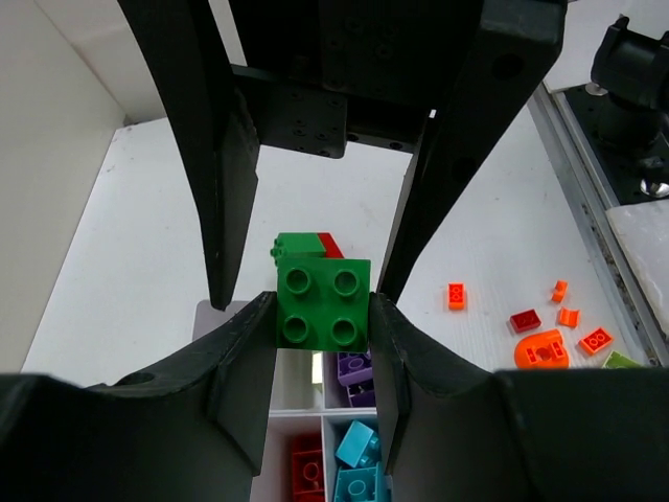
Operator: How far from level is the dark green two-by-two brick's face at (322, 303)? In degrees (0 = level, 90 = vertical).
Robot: 29°
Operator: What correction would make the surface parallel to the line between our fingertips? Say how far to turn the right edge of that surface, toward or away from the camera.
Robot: turn it 4° away from the camera
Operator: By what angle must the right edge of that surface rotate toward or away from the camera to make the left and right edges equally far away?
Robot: turn it 6° away from the camera
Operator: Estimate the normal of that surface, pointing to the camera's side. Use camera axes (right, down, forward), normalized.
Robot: (-0.08, -0.09, -0.99)
